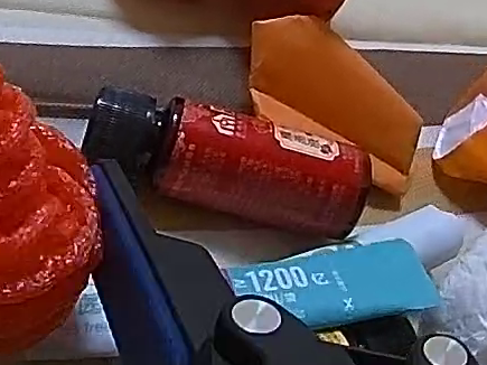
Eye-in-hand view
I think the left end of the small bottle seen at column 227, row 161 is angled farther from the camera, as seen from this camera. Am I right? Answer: no
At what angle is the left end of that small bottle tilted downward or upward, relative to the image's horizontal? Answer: 18 degrees upward
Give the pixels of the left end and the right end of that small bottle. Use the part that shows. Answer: column 90, row 115 and column 363, row 206
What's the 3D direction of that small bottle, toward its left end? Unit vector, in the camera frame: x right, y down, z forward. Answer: [-0.93, -0.32, -0.19]
